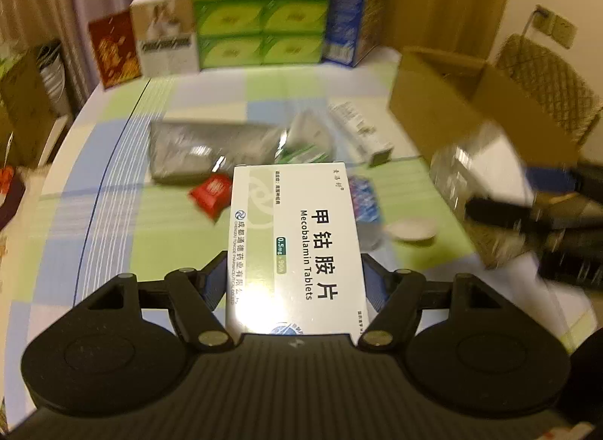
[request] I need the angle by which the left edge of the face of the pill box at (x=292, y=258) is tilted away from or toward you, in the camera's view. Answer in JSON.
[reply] {"direction": "none", "degrees": 0}
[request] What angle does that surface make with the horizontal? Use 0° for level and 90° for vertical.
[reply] 7°
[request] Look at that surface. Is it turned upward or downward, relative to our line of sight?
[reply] Up
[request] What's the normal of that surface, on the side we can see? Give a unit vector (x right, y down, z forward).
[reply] [0.02, -0.47, -0.88]
